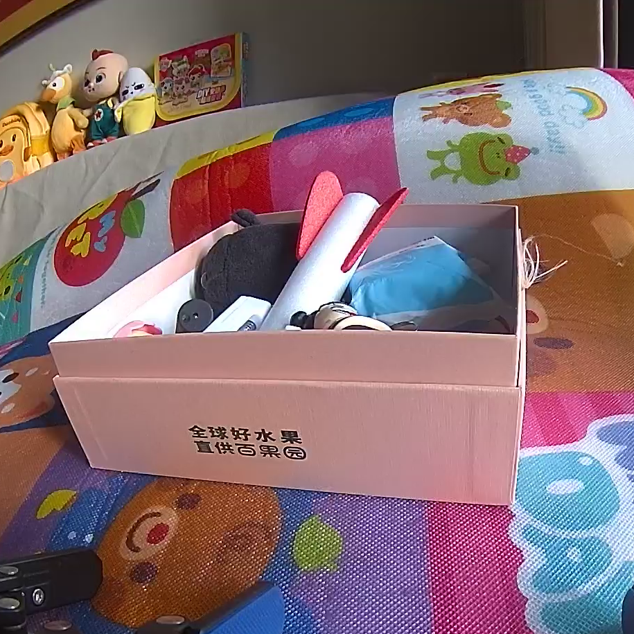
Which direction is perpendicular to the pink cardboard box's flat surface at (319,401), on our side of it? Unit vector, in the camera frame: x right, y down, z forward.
[-0.32, 0.38, -0.87]
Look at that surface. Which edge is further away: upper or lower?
Lower
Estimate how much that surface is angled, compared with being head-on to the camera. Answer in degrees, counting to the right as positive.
-21
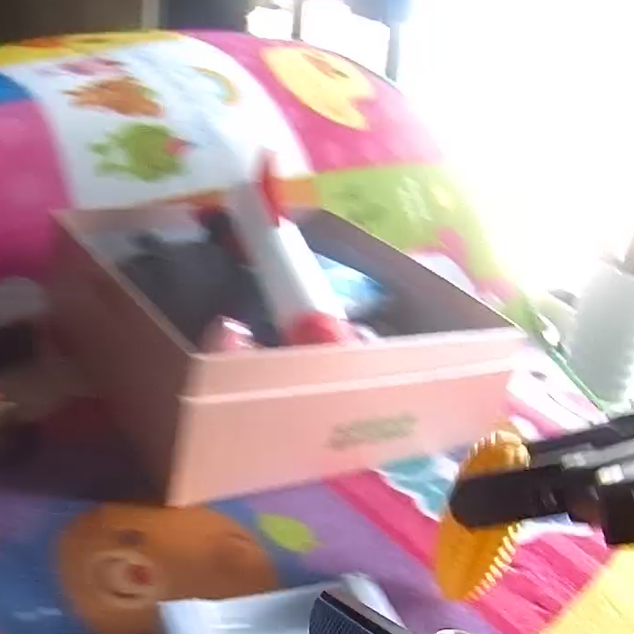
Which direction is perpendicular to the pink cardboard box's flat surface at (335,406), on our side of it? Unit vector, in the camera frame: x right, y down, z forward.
[0.57, 0.38, -0.73]
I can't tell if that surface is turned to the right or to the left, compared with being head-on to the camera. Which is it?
Right
